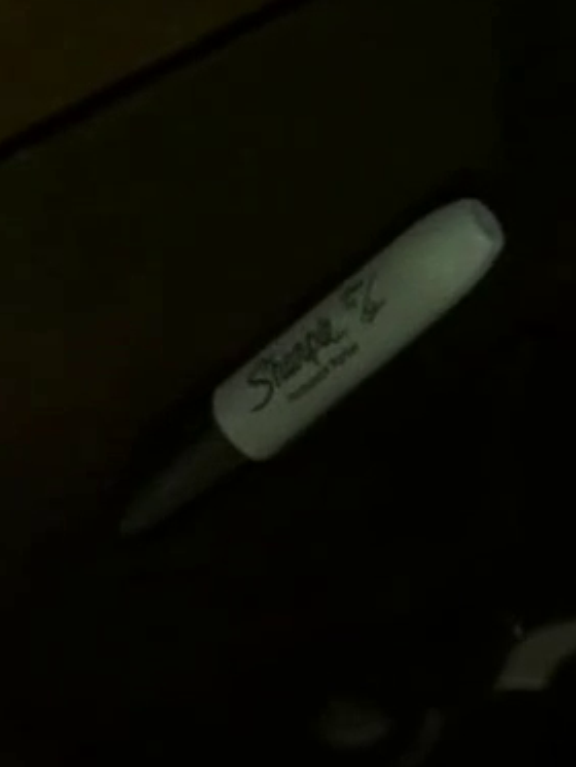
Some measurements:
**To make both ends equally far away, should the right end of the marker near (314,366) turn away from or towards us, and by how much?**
turn it 37 degrees away from us

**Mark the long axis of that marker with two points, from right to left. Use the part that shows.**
(491,213) and (122,533)

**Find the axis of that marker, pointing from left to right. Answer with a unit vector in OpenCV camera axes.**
[0.58, -0.54, -0.61]

